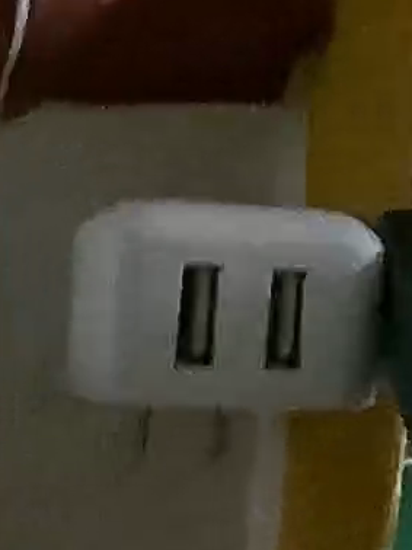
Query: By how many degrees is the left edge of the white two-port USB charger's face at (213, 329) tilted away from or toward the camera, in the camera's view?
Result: Toward the camera by 4°.
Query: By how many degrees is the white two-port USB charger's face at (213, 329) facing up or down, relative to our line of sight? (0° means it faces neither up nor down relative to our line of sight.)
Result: Down by 11°.
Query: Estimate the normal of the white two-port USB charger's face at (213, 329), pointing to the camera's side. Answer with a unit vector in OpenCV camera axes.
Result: [0.06, 0.13, -0.99]
